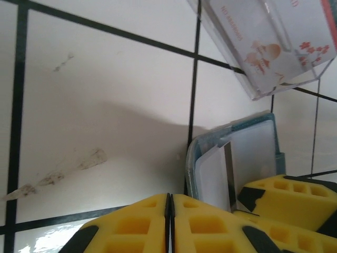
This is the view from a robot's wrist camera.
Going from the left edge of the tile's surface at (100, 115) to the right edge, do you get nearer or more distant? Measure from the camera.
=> More distant.
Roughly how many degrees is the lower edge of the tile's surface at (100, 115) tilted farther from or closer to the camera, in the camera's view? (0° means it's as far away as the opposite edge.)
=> 0°.
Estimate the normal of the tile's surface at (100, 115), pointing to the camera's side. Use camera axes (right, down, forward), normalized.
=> x=0.55, y=0.05, z=-0.83
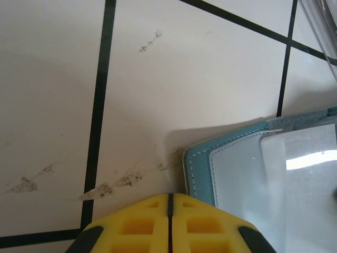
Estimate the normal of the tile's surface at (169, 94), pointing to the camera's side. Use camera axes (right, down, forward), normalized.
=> x=0.43, y=0.08, z=-0.90
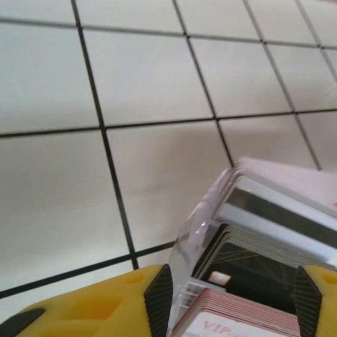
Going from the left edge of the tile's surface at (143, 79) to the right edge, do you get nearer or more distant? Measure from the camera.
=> More distant.
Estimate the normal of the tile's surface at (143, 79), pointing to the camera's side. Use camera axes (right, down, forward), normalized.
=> x=0.23, y=-0.39, z=-0.89
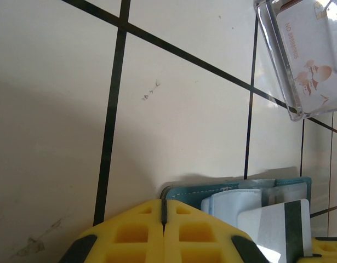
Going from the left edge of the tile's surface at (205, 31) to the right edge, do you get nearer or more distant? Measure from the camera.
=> More distant.
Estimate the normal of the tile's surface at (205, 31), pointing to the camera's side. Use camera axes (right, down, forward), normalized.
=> x=0.65, y=0.00, z=-0.76
